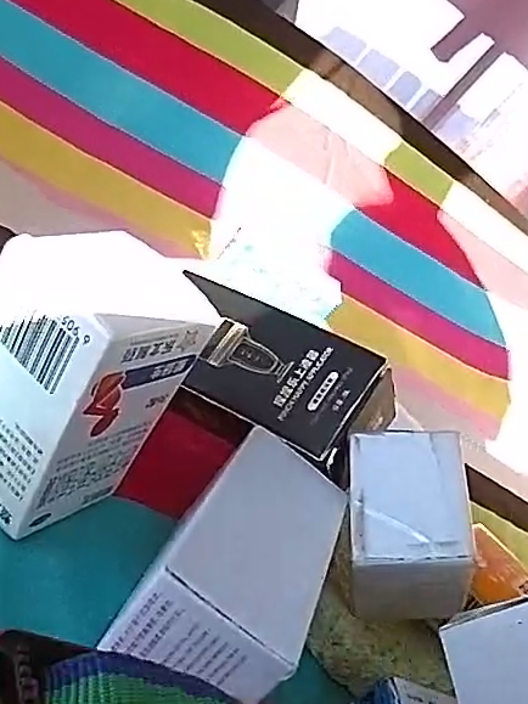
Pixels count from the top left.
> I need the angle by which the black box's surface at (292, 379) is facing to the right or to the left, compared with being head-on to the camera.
6° right
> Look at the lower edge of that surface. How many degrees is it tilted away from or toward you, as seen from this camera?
40° toward
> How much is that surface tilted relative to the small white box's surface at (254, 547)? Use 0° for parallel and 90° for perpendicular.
36°
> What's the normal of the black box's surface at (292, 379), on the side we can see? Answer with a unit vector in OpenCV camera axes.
x=0.04, y=-0.67, z=-0.74
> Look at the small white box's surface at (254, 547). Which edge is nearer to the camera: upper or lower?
lower
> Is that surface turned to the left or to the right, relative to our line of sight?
right
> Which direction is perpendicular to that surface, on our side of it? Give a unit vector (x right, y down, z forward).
x=0.54, y=-0.75, z=-0.38
